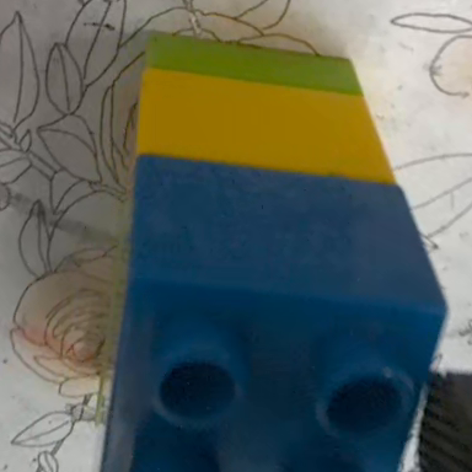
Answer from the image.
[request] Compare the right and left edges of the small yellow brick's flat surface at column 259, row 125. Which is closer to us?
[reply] Left.
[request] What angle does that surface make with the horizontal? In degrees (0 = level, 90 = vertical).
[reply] 89°.
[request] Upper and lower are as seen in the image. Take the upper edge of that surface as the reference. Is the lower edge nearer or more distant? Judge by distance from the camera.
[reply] Nearer.
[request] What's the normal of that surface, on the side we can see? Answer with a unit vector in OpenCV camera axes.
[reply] x=0.14, y=-0.78, z=-0.61
